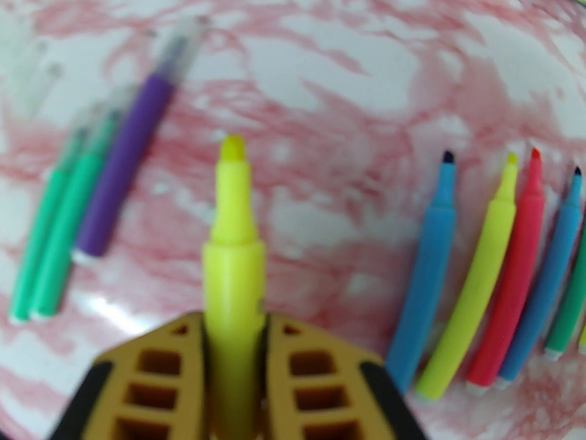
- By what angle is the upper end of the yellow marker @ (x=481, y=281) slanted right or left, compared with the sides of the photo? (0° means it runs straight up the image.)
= Right by 20 degrees
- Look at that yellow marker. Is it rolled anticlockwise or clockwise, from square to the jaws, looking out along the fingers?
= Clockwise
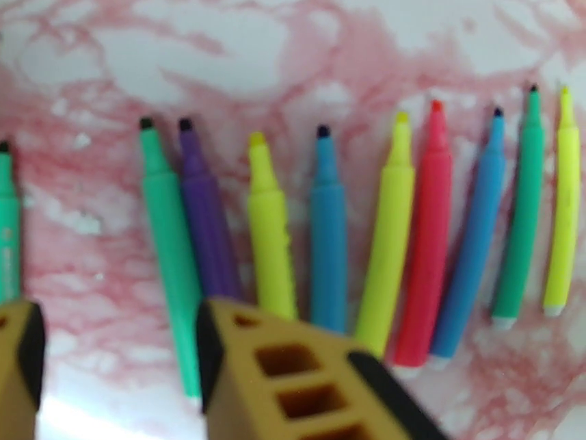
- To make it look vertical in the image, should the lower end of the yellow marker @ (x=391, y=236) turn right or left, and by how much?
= Turn it right by 9 degrees
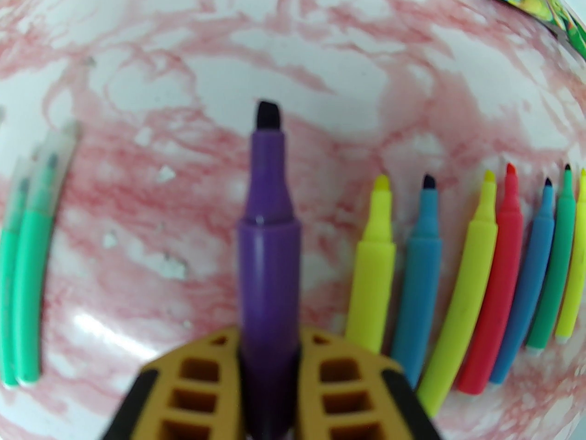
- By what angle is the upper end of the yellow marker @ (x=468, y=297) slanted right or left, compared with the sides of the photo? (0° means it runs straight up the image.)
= Right by 16 degrees
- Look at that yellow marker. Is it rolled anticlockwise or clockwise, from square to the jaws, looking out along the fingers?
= Clockwise
